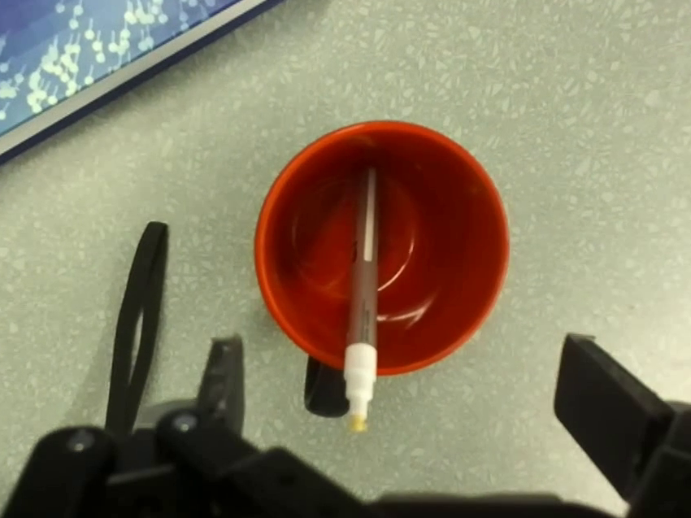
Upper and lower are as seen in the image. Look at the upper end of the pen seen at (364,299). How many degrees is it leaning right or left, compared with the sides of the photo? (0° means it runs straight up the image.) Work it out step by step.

Ends: upper (370,167); lower (358,431)
Result: Right by 3°.

